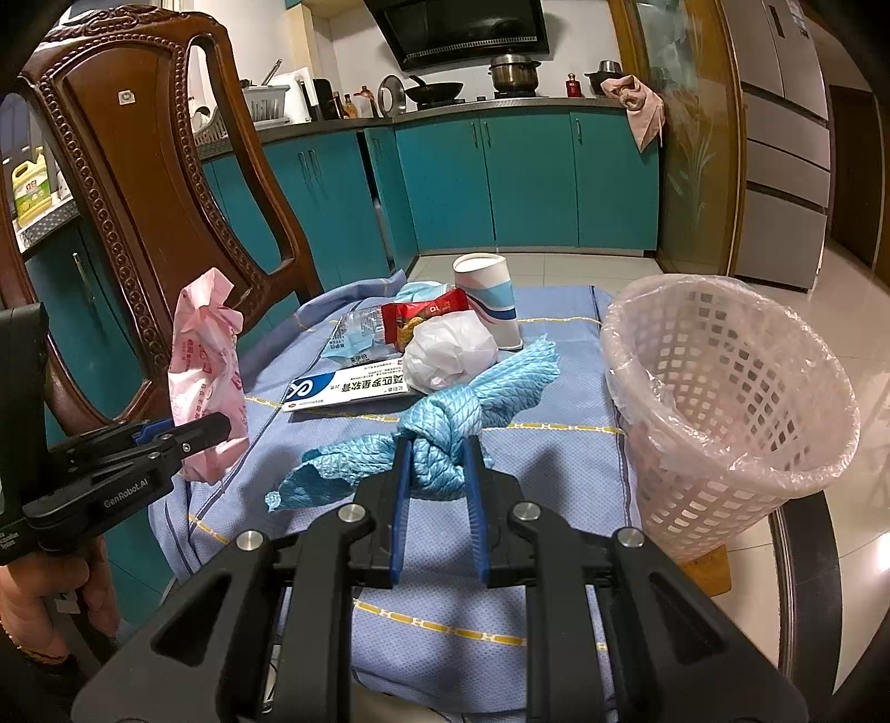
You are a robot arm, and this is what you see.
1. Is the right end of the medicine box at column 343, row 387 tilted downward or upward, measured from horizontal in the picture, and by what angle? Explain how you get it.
Ends: right column 407, row 374; left column 278, row 399
Result: upward by 11 deg
